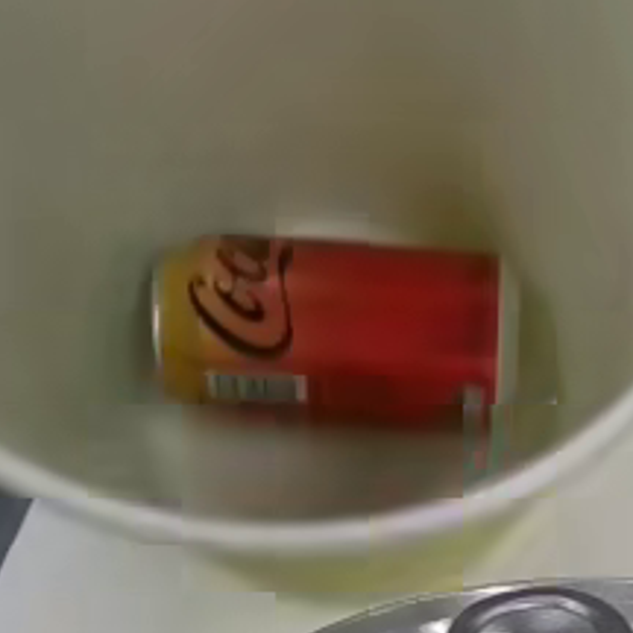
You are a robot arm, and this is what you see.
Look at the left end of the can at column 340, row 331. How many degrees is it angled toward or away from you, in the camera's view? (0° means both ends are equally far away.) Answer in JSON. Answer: {"direction": "away", "degrees": 4}
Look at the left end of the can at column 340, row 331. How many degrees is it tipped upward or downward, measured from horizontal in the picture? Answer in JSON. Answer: {"direction": "up", "degrees": 4}
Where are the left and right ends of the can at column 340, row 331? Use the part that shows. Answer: column 154, row 318 and column 515, row 344
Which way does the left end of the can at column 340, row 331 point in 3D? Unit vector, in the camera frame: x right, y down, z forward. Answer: x=-1.00, y=-0.04, z=0.09
